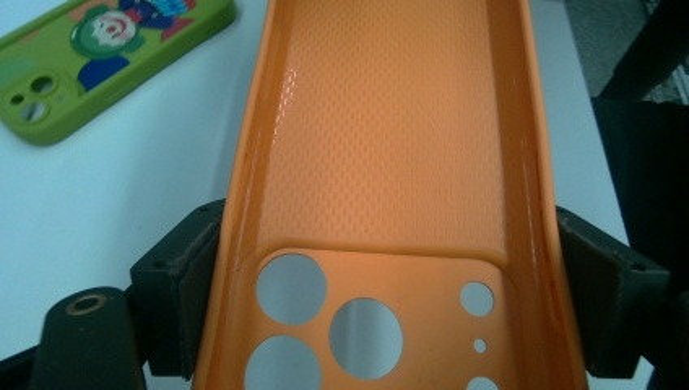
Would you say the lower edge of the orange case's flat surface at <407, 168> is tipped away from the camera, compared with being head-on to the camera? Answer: no
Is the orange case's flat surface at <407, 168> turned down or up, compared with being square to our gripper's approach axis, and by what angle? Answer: up by 38 degrees
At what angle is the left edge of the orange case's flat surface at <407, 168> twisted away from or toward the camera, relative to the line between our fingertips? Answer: away from the camera by 2 degrees
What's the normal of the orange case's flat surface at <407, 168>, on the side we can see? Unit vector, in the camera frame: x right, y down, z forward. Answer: [-0.03, -0.35, -0.94]
